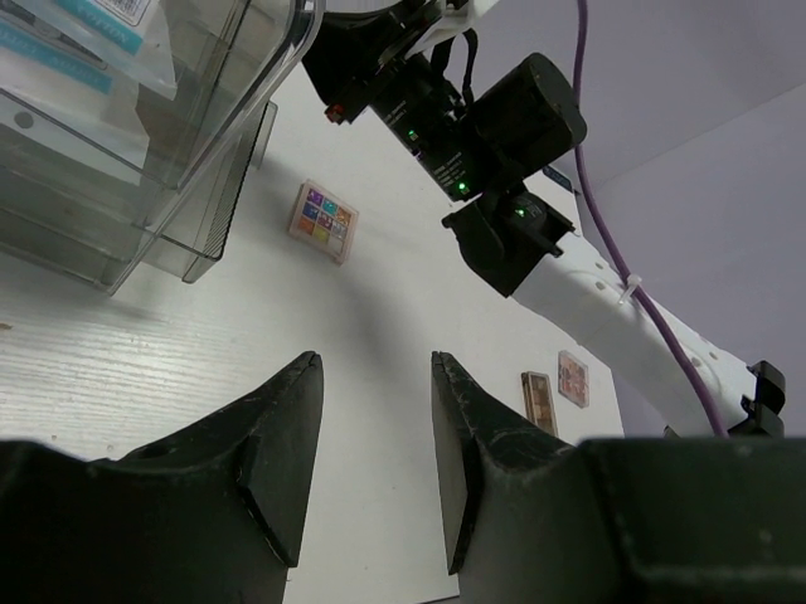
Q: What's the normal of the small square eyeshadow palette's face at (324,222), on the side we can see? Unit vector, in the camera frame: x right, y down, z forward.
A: x=0.67, y=-0.29, z=-0.68
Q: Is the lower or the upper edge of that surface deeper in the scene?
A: the upper edge
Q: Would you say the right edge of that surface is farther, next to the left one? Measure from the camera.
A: yes
